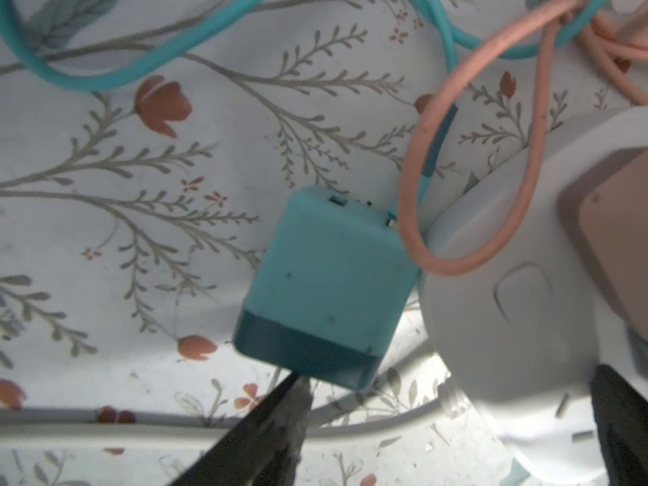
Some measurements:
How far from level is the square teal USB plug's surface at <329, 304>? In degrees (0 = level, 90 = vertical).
2 degrees
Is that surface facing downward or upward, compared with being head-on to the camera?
down
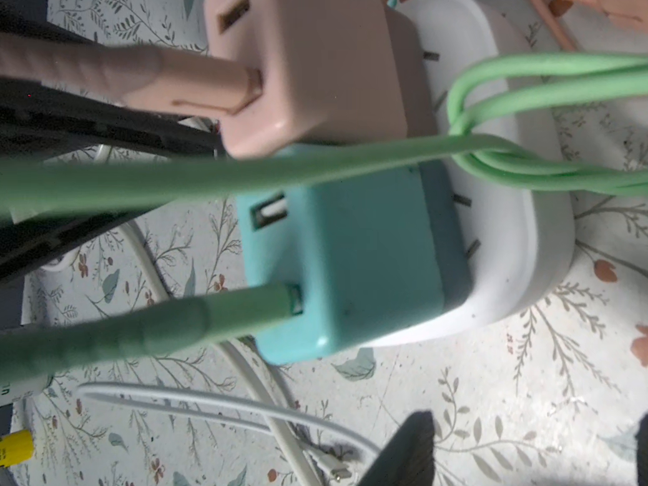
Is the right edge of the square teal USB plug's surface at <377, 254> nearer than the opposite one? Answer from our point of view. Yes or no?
no
